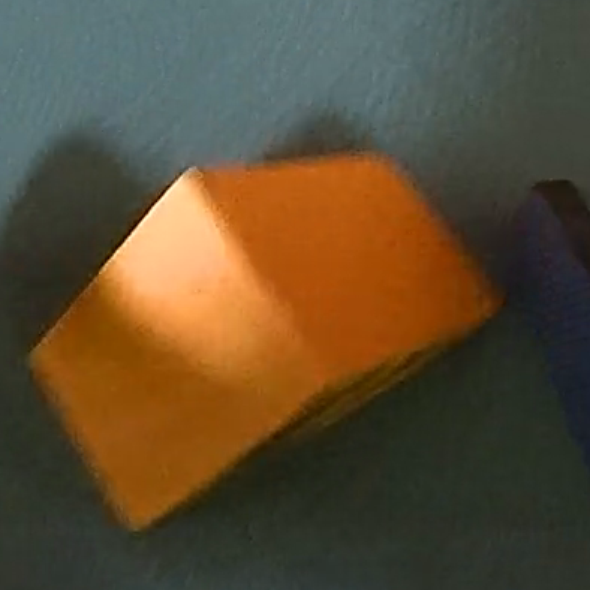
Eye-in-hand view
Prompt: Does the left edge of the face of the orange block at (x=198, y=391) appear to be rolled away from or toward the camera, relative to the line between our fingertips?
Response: Away.

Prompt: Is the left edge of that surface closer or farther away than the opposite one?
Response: Farther away.

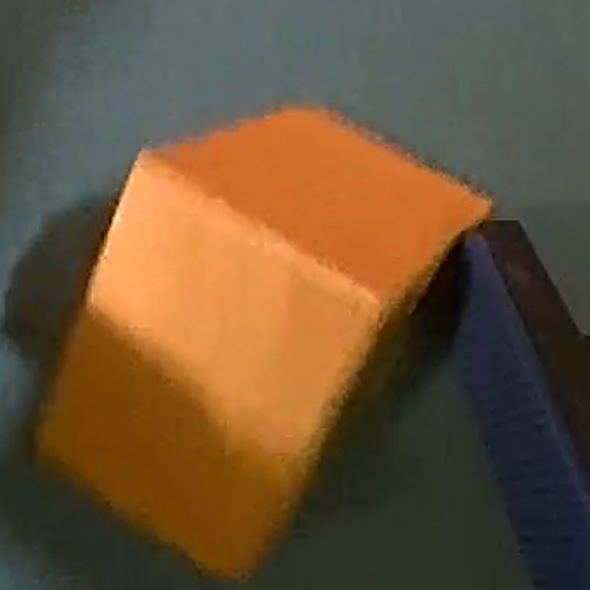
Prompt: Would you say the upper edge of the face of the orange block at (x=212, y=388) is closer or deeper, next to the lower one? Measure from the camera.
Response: Closer.

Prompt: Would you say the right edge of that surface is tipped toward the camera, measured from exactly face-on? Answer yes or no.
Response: Yes.

